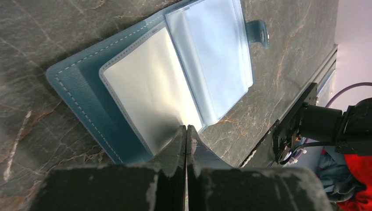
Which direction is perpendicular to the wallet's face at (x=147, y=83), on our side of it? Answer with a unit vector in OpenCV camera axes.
x=0.63, y=0.24, z=-0.74
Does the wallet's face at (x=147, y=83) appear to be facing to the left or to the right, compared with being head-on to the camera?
To the right
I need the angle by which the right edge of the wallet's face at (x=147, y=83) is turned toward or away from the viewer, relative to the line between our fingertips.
40 degrees away from the viewer
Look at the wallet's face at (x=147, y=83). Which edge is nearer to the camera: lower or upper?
The upper edge
